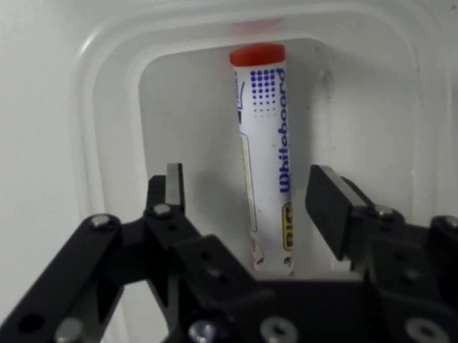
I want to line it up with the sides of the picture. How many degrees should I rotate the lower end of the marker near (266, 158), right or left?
turn it 5 degrees left
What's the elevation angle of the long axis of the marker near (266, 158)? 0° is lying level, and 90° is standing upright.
1 degree
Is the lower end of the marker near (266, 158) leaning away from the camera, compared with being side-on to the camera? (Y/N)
Y
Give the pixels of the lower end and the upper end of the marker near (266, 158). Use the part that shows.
(276, 277) and (257, 43)
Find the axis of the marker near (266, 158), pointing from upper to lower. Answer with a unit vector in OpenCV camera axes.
(0.10, 0.93, 0.35)
